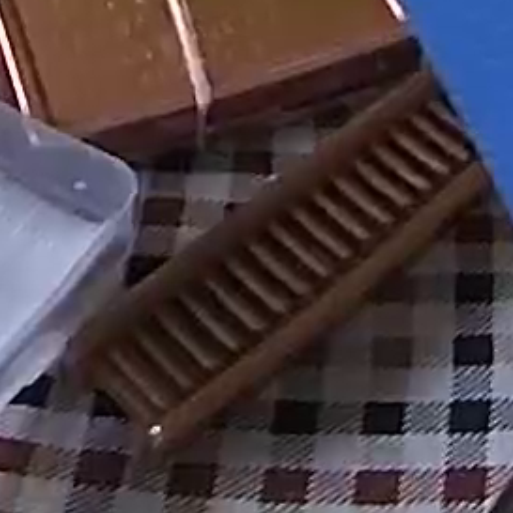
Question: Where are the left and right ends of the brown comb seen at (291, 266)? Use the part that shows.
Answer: (103, 405) and (464, 109)

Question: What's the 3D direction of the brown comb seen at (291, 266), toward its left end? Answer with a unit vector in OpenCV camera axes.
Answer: x=-0.70, y=0.58, z=-0.42

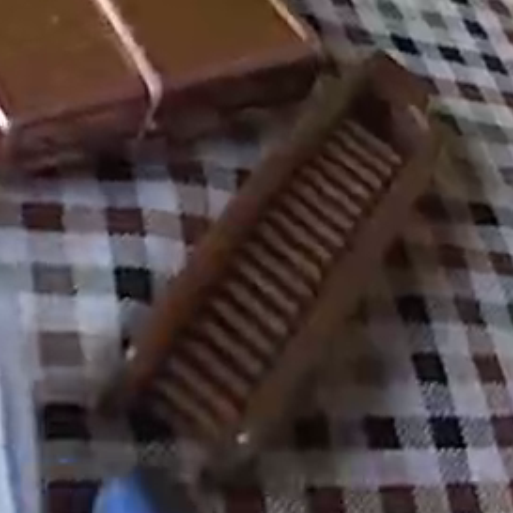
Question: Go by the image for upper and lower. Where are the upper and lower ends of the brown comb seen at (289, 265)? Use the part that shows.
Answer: (405, 69) and (162, 454)

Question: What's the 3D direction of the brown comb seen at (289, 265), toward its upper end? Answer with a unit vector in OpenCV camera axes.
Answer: x=0.39, y=-0.56, z=0.73

